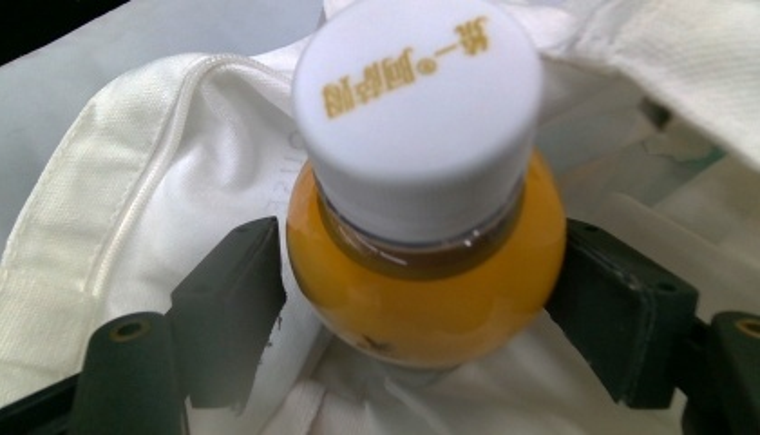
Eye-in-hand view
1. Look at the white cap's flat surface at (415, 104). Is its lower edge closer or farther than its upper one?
Closer
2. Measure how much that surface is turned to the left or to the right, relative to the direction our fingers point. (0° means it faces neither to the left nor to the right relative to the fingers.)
To the left by 8 degrees
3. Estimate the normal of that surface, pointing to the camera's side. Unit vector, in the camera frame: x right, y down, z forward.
x=-0.10, y=-0.26, z=-0.96
